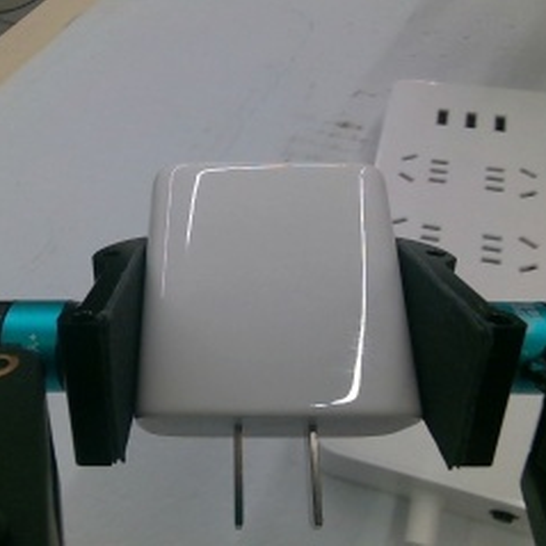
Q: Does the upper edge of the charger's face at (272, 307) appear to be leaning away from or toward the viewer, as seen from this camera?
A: away
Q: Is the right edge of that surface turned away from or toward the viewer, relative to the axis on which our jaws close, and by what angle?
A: 4 degrees toward
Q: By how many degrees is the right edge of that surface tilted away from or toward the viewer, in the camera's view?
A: 1 degree away
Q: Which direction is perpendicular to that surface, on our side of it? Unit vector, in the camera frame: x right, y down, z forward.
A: [0.02, -0.39, -0.92]
